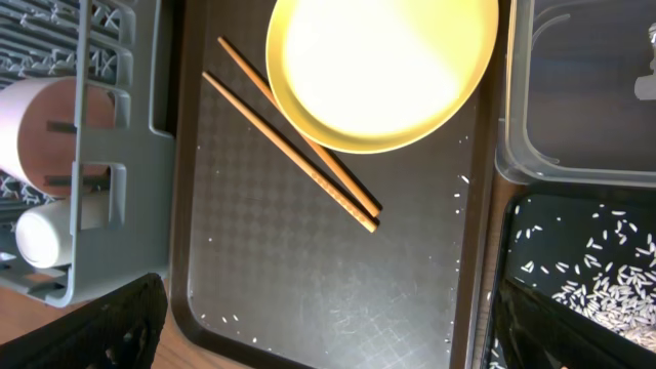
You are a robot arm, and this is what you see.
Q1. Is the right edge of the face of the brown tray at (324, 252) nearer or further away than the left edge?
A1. Nearer

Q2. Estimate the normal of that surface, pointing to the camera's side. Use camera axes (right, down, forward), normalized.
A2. (-0.40, 0.02, -0.92)

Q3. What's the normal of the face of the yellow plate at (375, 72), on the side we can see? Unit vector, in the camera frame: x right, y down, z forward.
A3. (-0.39, 0.02, -0.92)

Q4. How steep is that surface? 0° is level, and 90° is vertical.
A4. 0°

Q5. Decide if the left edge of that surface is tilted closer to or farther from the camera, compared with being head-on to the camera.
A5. Farther

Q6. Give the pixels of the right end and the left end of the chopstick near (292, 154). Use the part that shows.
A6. (375, 229) and (203, 72)

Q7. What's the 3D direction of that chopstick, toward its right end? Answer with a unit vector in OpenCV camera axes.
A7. (0.71, 0.65, -0.28)

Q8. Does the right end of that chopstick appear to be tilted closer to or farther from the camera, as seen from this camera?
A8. Closer

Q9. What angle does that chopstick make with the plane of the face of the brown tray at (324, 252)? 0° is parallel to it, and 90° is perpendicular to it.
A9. 0°

